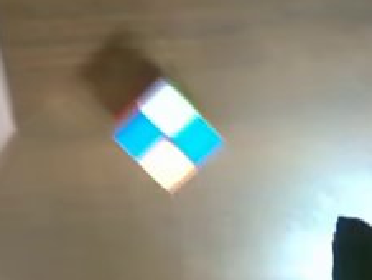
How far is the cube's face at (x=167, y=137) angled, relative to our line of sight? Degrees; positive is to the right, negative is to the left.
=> 5
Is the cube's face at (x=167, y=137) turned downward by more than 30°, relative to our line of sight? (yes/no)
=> no
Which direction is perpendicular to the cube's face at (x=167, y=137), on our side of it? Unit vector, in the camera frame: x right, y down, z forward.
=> x=0.11, y=0.30, z=-0.95
